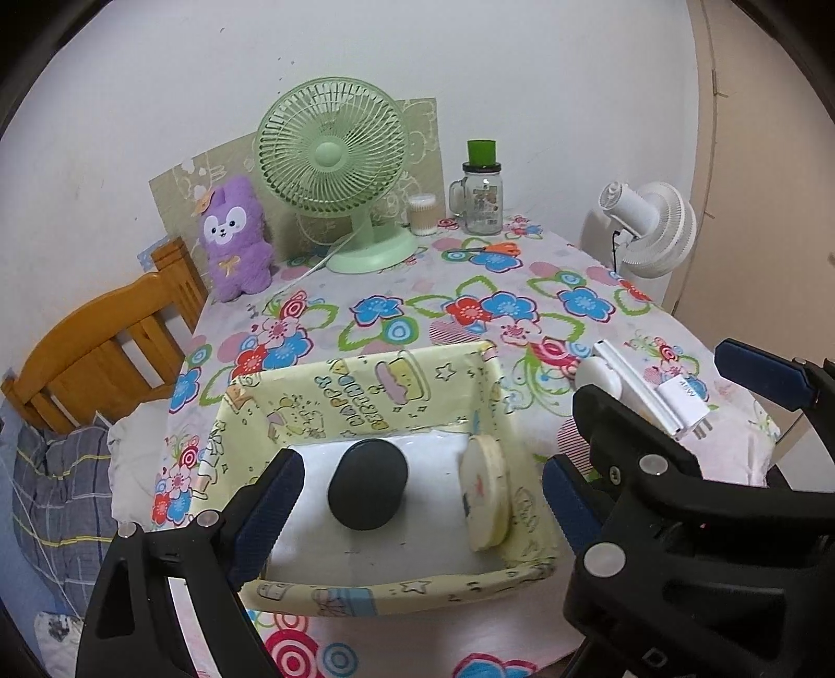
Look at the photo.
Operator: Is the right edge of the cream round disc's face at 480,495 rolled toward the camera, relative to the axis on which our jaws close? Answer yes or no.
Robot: yes
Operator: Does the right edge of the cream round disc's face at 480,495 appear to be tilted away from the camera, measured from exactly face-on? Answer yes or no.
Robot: no
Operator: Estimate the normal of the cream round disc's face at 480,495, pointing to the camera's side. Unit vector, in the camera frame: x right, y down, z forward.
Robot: [-0.99, 0.04, -0.12]
